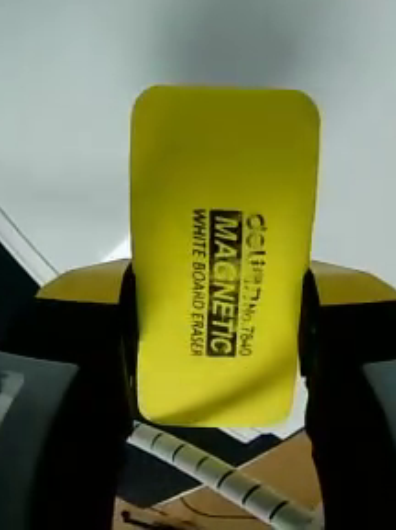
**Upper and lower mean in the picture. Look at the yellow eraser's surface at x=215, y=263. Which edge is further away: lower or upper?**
lower

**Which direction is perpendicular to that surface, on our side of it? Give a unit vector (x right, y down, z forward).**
(-0.04, 0.30, -0.95)

